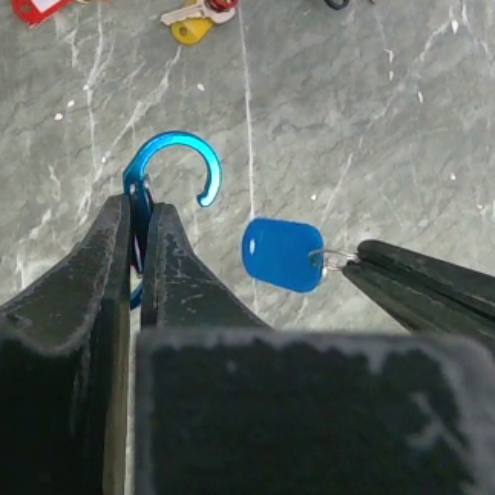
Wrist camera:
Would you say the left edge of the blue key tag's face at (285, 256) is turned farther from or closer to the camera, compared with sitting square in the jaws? farther
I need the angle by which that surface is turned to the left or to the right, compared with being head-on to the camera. 41 degrees left
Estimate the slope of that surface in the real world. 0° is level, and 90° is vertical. 76 degrees
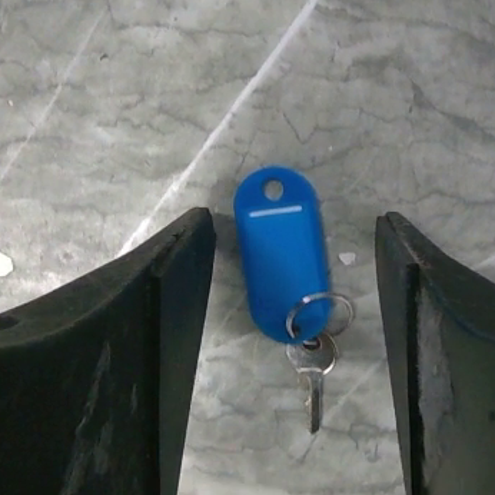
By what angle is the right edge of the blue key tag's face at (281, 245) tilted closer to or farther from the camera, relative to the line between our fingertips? 1 degree closer
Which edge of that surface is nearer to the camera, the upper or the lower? upper
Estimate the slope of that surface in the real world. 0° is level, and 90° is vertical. 7 degrees
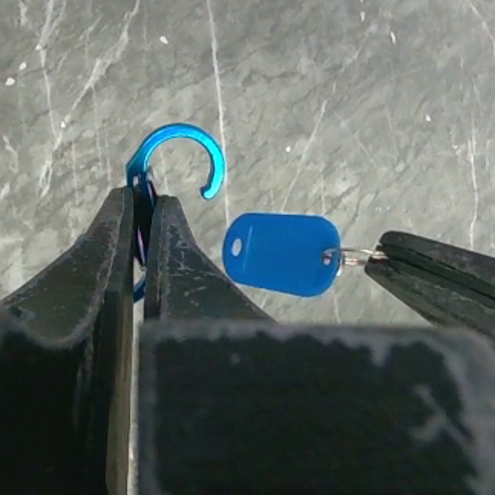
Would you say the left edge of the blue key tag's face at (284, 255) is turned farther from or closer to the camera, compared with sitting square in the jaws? farther
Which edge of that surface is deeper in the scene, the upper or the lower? lower
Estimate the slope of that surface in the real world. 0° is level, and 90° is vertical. 72 degrees
